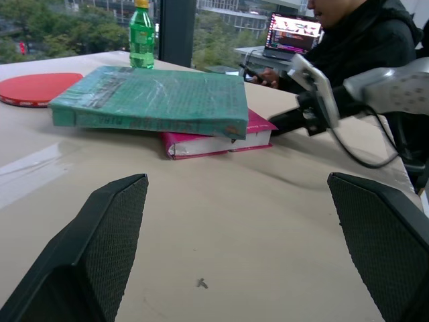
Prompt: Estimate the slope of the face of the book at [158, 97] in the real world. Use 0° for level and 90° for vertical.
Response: 7 degrees.

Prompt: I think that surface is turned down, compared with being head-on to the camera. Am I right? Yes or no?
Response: No.

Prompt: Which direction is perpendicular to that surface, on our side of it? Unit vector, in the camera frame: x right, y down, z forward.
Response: (0.06, -0.81, -0.59)

